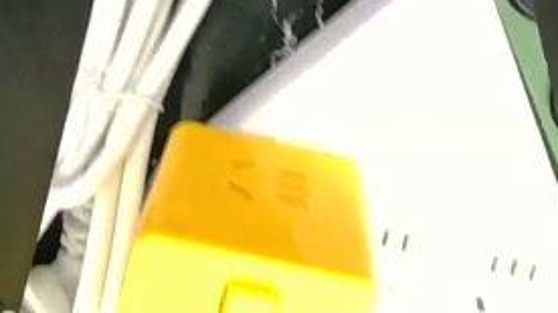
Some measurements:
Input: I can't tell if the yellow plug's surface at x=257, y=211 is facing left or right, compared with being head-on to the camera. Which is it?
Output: right
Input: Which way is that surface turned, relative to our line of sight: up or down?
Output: up
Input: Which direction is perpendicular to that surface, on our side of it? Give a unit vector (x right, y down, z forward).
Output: [0.25, -0.84, -0.48]
